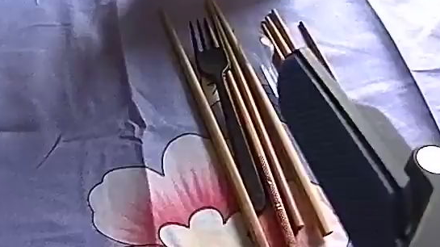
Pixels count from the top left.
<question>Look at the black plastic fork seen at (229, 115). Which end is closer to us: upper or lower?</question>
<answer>Lower</answer>
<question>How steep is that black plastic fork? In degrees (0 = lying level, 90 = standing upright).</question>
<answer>2°</answer>
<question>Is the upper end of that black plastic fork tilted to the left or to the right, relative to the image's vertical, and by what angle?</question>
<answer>Left by 19°</answer>
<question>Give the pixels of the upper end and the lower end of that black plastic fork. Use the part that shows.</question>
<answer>(195, 20) and (260, 210)</answer>
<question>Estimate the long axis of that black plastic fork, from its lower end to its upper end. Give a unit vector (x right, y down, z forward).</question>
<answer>[-0.28, -0.83, 0.49]</answer>
